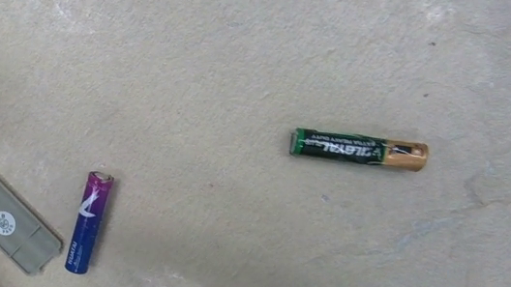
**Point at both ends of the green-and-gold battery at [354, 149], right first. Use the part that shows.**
[428, 158] and [289, 140]

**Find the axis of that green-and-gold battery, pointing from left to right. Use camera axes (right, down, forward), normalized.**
[0.97, 0.16, 0.16]

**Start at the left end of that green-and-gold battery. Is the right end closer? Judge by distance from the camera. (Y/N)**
N

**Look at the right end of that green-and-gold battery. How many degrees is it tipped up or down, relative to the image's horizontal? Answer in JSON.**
{"direction": "down", "degrees": 8}

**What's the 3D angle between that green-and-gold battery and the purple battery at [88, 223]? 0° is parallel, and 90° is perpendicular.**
81°

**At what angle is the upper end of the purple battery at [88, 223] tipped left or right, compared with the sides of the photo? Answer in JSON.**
{"direction": "right", "degrees": 15}

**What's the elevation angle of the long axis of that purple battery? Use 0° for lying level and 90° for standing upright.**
1°

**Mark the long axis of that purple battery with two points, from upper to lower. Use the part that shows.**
[102, 173] and [75, 273]

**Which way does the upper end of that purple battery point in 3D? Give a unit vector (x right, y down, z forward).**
[0.32, -0.94, -0.06]

